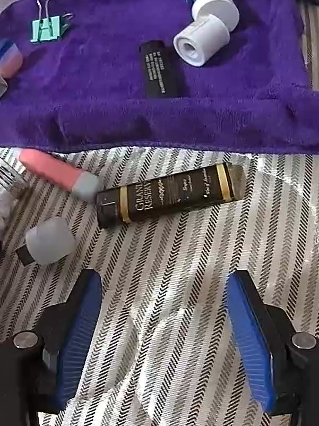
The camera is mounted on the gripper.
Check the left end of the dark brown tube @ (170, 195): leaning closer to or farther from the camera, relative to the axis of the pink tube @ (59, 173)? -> closer to the camera
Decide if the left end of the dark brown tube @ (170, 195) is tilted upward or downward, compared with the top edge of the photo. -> downward
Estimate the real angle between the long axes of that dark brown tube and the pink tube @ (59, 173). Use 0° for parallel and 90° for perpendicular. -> 40°
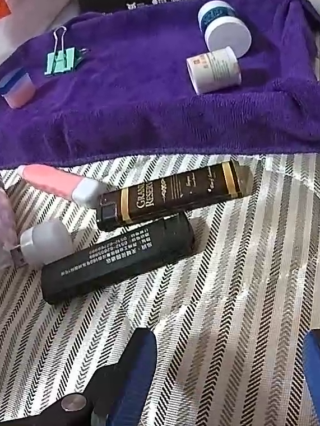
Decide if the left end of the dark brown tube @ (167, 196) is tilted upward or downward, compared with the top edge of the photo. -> downward
